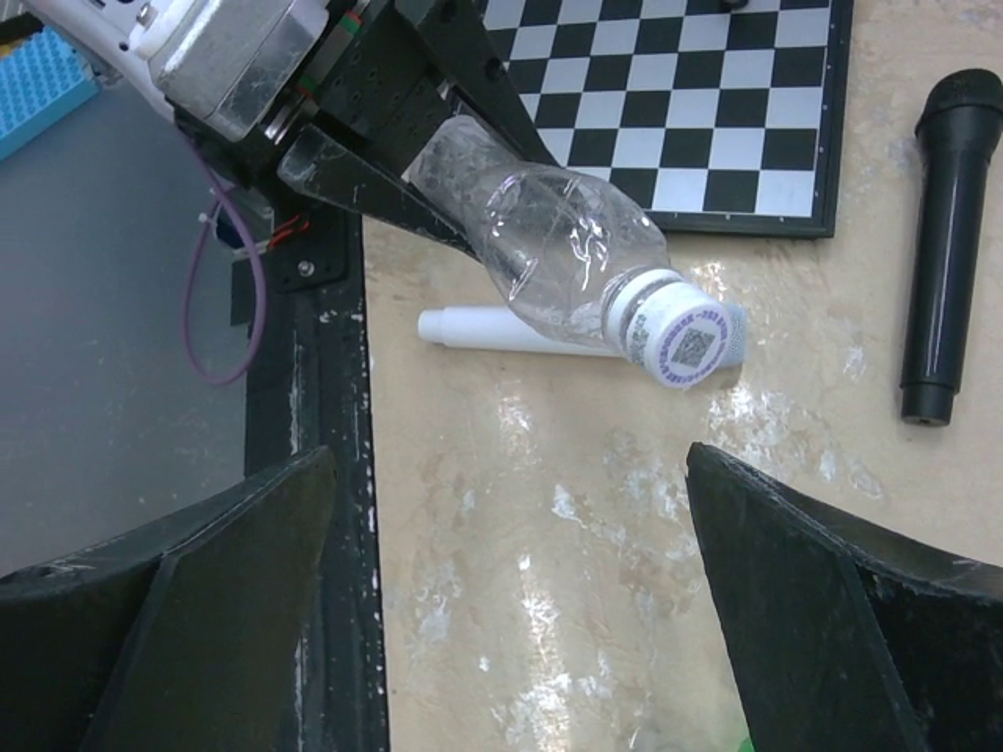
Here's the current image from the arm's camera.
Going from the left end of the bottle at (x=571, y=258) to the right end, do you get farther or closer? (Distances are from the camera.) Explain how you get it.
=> Ends: right (x=712, y=371); left (x=425, y=144)
Axis, left to right (right, down, forward): (0.50, 0.58, -0.64)
Result: Closer.
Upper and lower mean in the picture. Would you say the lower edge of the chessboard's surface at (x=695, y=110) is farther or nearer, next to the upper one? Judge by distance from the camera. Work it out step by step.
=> Normal (right, down, forward): (-0.29, -0.31, -0.91)
Result: Nearer.
